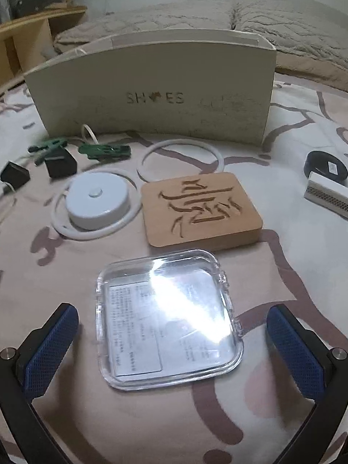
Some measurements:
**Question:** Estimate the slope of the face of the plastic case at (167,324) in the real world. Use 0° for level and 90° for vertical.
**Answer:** 2 degrees.

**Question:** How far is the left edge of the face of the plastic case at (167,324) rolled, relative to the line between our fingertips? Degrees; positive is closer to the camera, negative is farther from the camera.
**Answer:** -4

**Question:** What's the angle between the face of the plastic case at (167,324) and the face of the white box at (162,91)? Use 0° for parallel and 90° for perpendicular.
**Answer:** 88 degrees.

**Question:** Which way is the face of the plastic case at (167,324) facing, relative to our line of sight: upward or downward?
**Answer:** Upward.

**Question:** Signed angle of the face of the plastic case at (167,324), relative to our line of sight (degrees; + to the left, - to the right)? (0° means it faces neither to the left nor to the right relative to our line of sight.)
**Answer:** 6

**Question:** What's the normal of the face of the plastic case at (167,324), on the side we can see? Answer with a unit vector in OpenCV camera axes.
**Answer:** [-0.07, -0.59, -0.80]

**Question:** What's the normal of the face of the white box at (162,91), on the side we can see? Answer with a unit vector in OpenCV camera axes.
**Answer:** [-0.25, 0.81, -0.53]

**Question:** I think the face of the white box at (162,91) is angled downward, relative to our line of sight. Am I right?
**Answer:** Yes.

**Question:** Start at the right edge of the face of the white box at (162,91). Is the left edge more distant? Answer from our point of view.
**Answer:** Yes.

